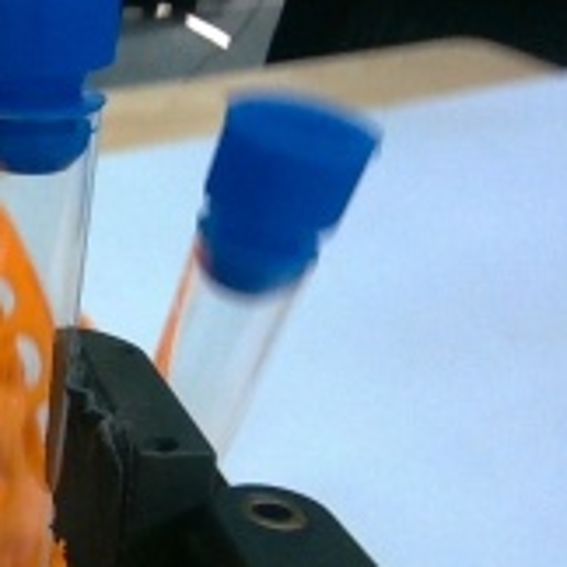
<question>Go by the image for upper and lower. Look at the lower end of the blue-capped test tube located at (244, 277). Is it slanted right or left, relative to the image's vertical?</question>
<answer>Left</answer>
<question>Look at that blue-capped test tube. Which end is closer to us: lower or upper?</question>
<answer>Upper</answer>
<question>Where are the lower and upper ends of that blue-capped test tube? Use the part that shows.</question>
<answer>(182, 437) and (312, 100)</answer>
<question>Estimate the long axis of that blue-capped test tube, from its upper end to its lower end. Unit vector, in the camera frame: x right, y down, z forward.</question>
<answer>[-0.30, 0.79, 0.53]</answer>
